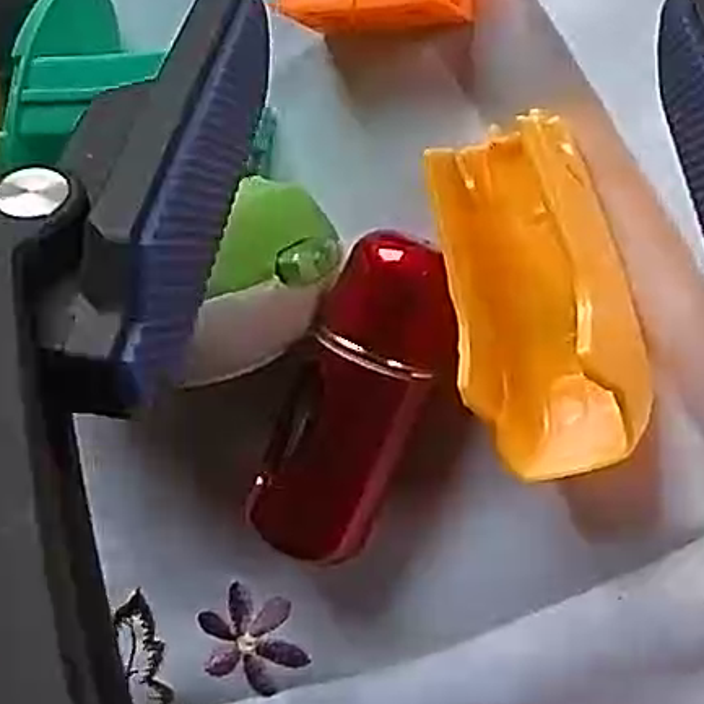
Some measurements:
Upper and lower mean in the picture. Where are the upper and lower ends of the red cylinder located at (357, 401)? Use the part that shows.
(417, 240) and (294, 558)
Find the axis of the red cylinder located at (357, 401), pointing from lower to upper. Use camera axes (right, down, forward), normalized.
(0.33, -0.92, -0.22)
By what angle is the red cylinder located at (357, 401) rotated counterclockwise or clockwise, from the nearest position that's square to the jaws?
24° clockwise.
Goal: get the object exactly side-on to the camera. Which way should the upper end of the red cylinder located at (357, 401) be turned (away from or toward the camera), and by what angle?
Turn it 16° away from the camera.
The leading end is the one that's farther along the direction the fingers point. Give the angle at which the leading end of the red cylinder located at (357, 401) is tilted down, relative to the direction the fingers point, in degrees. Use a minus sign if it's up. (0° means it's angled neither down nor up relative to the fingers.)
-51
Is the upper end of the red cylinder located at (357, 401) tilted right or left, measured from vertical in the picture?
Right.
